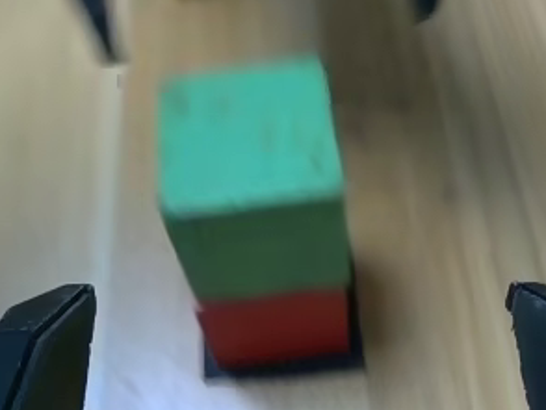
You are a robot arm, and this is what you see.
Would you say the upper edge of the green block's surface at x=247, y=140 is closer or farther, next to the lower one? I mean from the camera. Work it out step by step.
Normal (right, down, forward): (-0.08, -0.59, -0.80)
Result: Farther.
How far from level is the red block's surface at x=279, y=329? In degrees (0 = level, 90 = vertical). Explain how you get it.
Normal (right, down, forward): (0.10, 0.75, -0.65)
Up: (-0.09, -0.60, -0.79)
Result: 87°.
